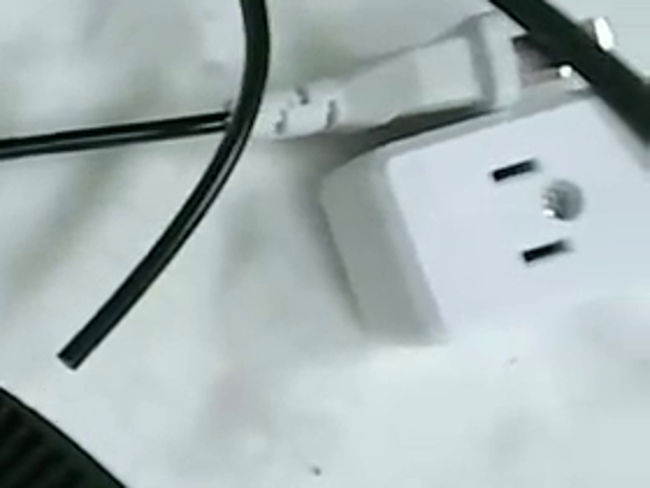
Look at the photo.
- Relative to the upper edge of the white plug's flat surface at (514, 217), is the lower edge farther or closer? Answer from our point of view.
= Closer.
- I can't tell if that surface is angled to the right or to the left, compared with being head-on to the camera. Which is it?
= Right.
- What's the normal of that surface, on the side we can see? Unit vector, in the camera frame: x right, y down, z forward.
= x=0.34, y=-0.27, z=-0.90
